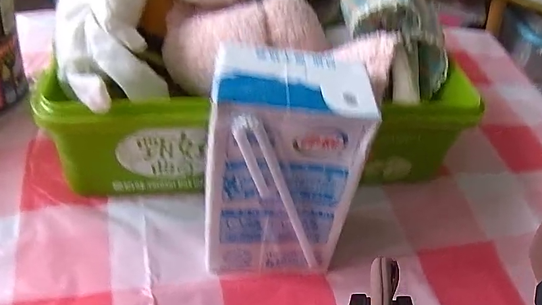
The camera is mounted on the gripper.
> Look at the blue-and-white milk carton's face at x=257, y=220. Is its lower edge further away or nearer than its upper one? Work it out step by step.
Normal (right, down, forward): [0.06, 0.67, -0.74]
Result: Further away.
